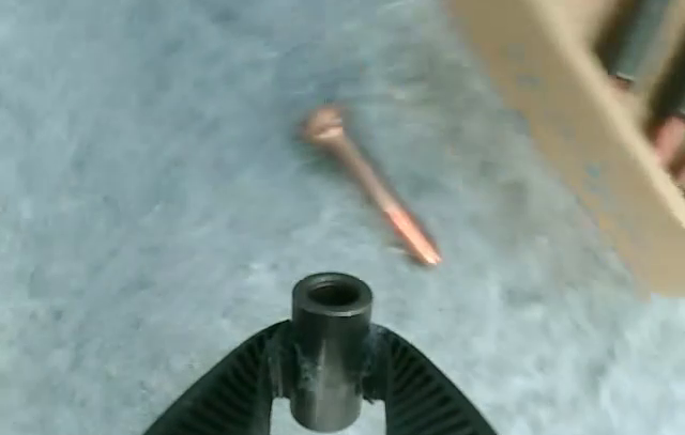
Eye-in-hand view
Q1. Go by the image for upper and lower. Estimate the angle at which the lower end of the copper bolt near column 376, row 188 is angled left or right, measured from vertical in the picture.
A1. Right by 38 degrees.

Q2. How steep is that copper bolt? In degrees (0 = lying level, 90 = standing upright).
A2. 2 degrees.

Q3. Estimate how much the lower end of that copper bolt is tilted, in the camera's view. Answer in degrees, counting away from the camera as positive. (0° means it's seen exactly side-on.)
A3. 3

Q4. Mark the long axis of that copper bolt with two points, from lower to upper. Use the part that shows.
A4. column 436, row 264 and column 314, row 110

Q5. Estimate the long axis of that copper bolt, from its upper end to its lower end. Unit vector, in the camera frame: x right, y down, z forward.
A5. [0.63, 0.77, 0.06]

